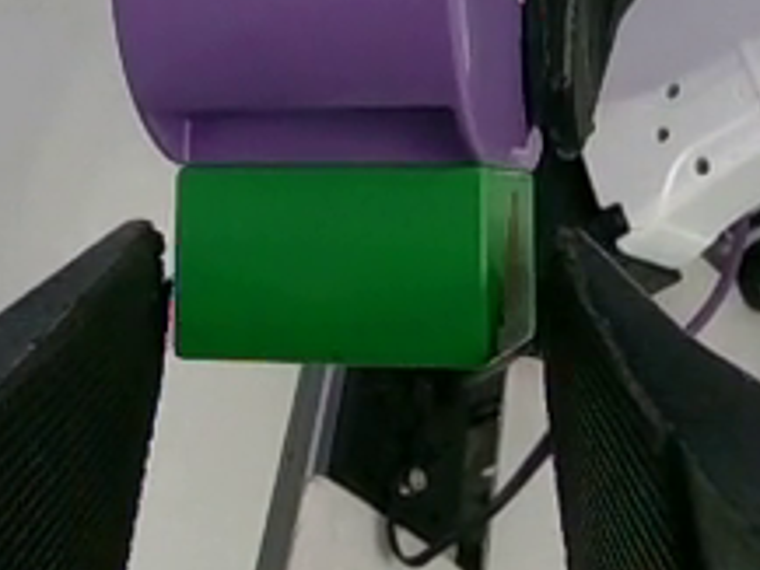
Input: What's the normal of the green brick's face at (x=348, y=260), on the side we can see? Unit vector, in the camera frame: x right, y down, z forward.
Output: (-0.16, 0.09, -0.98)
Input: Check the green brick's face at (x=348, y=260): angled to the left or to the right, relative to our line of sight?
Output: to the left
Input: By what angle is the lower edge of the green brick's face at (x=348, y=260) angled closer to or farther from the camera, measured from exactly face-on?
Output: 4° farther from the camera
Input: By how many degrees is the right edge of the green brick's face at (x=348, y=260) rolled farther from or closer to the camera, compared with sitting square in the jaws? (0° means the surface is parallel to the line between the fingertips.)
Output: 8° closer to the camera
